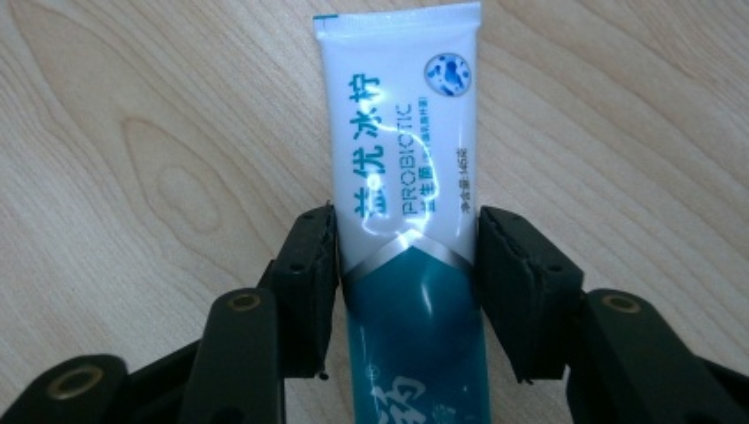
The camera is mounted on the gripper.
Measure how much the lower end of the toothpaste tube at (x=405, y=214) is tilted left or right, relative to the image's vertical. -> Right by 3°
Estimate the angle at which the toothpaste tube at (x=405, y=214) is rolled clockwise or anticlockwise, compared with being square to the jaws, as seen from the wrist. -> Anticlockwise by 3°
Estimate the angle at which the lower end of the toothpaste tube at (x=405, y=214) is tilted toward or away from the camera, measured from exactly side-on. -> Toward by 6°
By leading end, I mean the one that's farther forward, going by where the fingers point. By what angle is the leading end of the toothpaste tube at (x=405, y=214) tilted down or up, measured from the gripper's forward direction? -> Up by 67°
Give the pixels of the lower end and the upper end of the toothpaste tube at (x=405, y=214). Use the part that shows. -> (x=416, y=423) and (x=394, y=8)
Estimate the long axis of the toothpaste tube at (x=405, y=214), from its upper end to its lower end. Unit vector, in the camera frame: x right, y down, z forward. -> (0.05, 1.00, -0.09)
